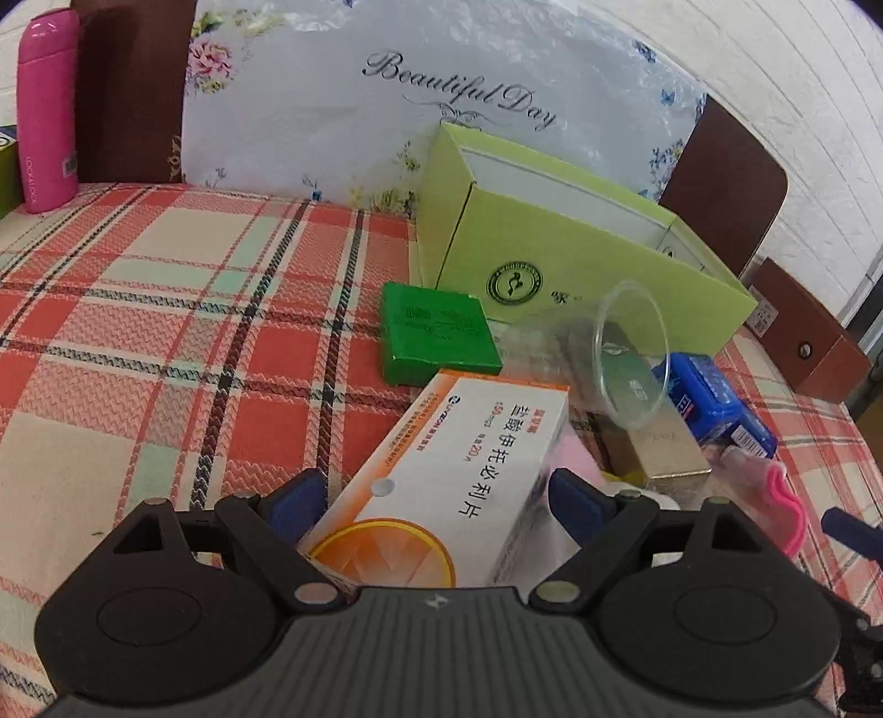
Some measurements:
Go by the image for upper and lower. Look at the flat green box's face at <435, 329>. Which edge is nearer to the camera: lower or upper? The lower edge
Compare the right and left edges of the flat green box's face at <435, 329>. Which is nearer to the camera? The left edge
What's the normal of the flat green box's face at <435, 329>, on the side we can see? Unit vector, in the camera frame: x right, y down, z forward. (0.30, -0.66, -0.69)
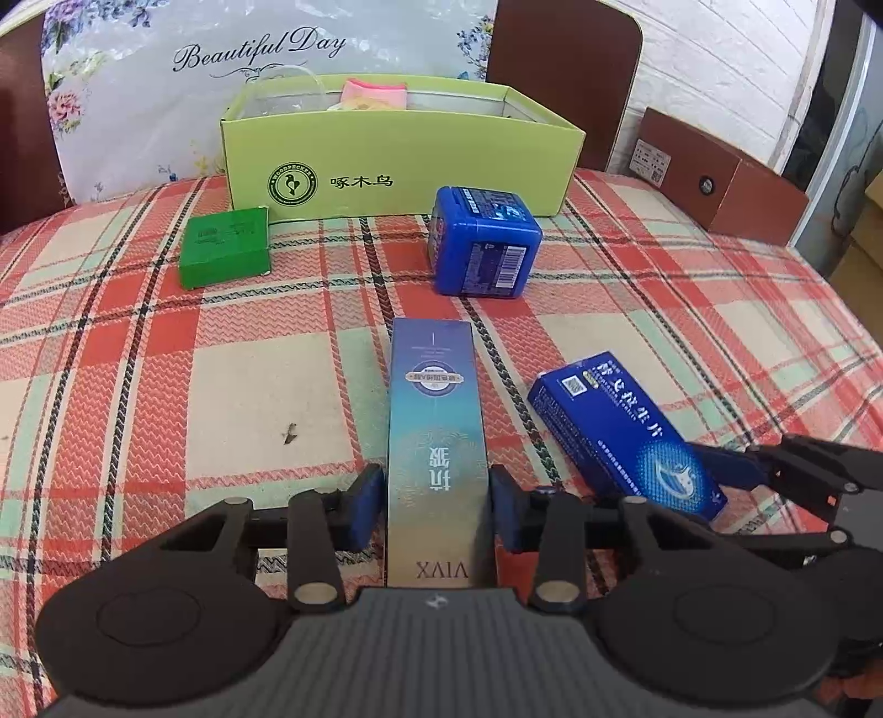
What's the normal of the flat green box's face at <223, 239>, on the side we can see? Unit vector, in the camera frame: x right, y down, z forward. (0.16, -0.64, -0.75)
